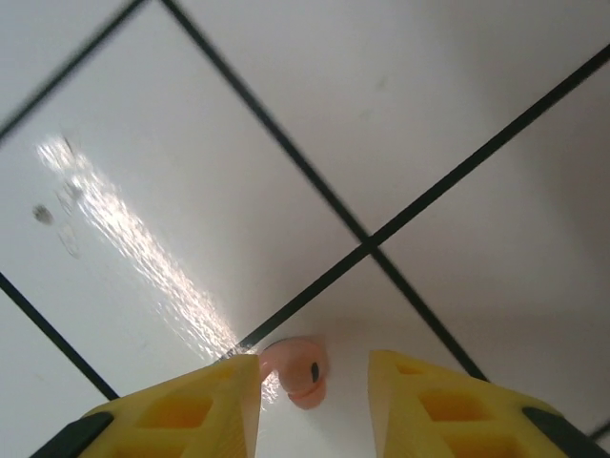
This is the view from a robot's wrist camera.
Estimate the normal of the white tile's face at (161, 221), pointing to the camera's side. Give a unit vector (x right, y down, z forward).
[-0.02, 0.14, -0.99]
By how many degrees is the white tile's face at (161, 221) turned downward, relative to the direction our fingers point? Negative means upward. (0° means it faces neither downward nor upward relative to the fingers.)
-18
